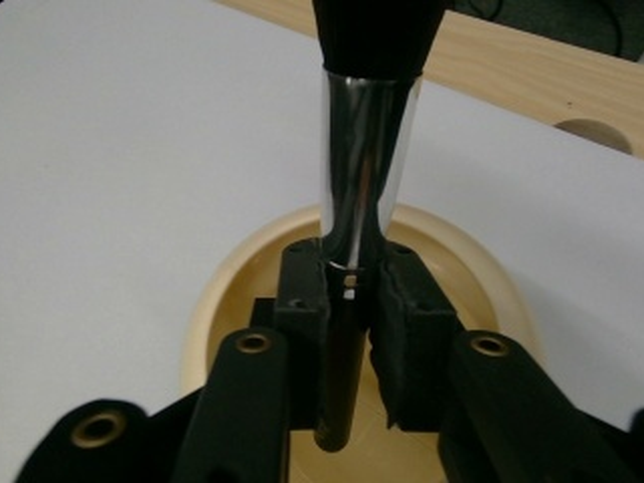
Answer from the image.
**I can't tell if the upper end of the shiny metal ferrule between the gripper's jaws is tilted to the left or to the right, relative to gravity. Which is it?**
To the right.

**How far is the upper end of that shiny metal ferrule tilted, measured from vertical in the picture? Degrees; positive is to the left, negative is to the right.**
-6

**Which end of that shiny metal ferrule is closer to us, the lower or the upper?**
The upper end.

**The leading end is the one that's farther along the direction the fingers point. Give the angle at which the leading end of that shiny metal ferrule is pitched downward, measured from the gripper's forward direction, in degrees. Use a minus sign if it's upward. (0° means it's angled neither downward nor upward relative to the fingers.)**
67

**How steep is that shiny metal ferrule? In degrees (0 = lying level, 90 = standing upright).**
67°.

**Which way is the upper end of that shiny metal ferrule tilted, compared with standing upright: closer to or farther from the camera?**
Farther from the camera.

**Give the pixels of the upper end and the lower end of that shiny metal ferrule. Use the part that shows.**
(373, 73) and (350, 279)

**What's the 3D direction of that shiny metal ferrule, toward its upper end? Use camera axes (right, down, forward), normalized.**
(0.04, -0.76, -0.65)

